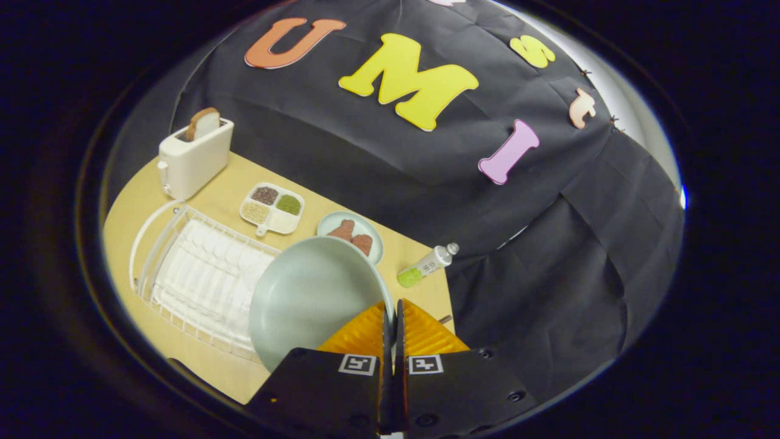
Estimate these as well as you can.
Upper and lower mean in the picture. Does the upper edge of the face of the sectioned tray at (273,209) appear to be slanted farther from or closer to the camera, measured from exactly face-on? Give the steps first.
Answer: Normal (right, down, forward): x=0.58, y=-0.68, z=-0.46
Result: Farther from the camera
